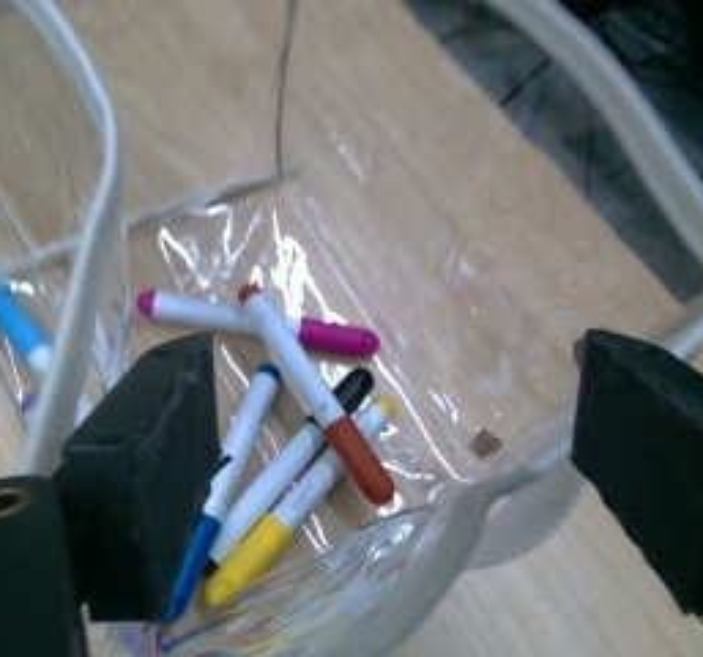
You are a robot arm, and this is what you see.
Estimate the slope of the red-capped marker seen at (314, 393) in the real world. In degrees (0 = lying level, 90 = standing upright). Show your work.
Ends: lower (386, 502); upper (244, 285)
Axis, upper to lower (right, down, forward): x=0.54, y=0.76, z=-0.35
Up: x=0.21, y=-0.44, z=-0.87
Result: 5 degrees
